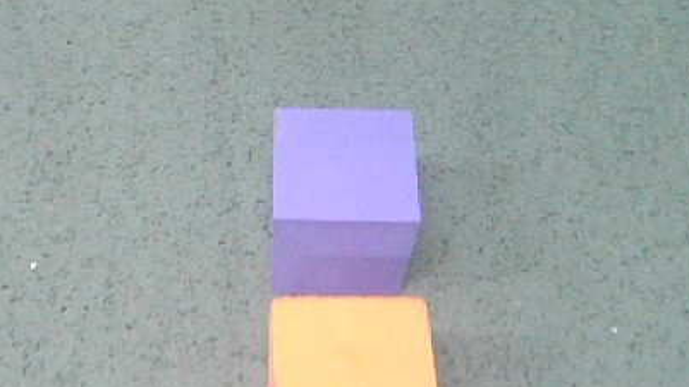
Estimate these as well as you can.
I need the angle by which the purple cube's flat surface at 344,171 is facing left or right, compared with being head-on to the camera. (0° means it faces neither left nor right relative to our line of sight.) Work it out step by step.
Normal (right, down, forward): (0.07, -0.60, -0.80)
Result: Right by 5°

